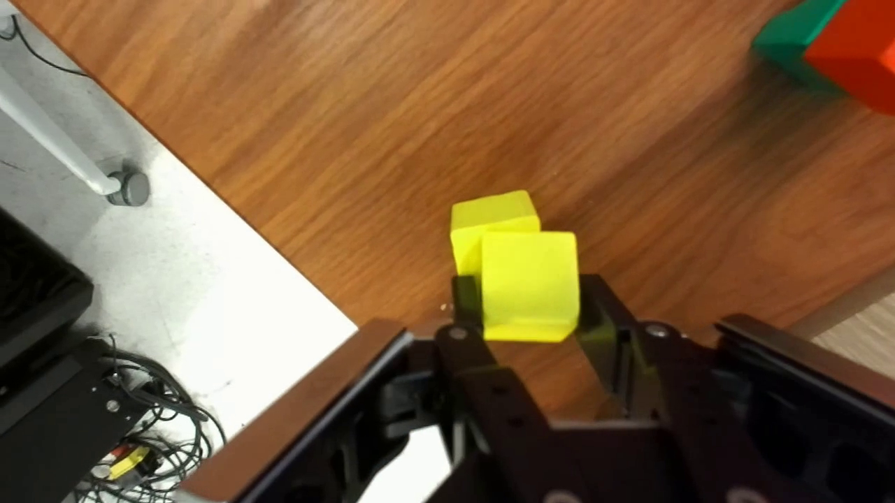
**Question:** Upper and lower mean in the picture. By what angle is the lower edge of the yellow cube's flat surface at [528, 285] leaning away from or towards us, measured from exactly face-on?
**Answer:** Towards us by 14°.

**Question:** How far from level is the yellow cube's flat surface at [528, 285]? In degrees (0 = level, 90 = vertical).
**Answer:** 41°.

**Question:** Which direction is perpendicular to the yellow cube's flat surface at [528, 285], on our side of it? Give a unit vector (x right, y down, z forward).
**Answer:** x=0.01, y=-0.30, z=-0.95

